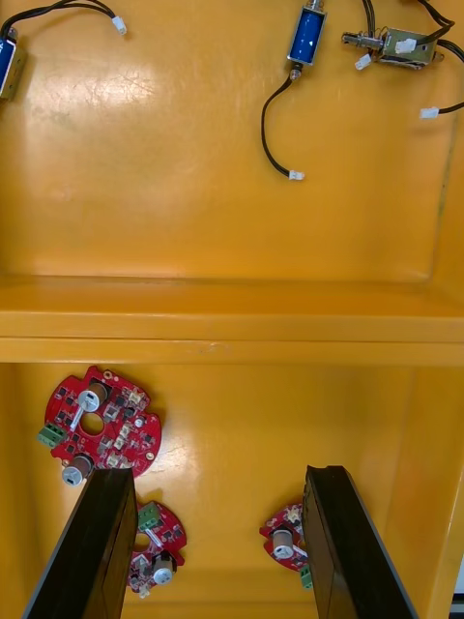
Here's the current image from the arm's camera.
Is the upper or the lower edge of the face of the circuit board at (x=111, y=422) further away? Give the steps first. Normal (right, down, forward): x=-0.09, y=0.20, z=-0.97
Result: the lower edge
